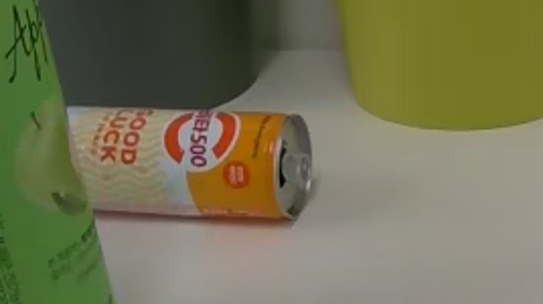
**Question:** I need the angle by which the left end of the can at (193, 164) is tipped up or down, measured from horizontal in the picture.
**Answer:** 4° up

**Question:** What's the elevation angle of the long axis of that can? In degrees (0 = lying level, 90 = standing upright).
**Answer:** 2°

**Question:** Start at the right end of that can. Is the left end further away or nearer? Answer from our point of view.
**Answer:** further away

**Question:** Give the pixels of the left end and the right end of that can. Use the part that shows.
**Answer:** (64, 154) and (311, 173)

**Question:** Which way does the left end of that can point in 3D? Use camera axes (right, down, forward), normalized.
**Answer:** (-0.94, -0.07, 0.32)

